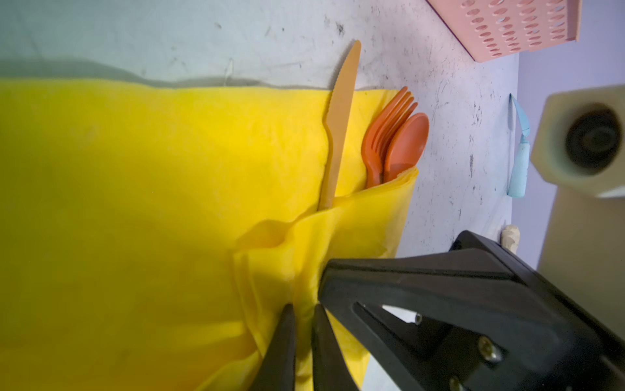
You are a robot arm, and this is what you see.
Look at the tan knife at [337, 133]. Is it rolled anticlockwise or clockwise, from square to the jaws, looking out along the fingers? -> Clockwise
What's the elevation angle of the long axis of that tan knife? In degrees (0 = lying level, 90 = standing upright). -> 0 deg
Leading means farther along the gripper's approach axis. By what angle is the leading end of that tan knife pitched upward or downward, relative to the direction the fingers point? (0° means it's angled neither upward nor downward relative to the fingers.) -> Upward by 57 deg
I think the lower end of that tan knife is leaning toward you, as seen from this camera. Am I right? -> Yep
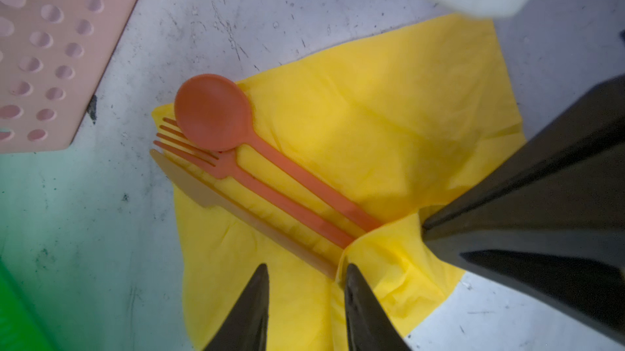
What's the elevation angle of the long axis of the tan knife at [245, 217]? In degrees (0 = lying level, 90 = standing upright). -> 0 deg
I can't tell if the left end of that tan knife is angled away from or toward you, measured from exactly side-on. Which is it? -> Away from me
